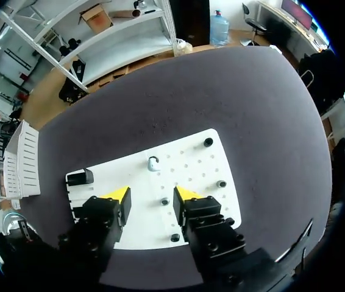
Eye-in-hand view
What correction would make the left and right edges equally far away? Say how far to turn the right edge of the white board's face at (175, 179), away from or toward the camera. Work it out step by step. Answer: Normal (right, down, forward): (-0.11, -0.21, -0.97)
Result: turn it 5 degrees away from the camera
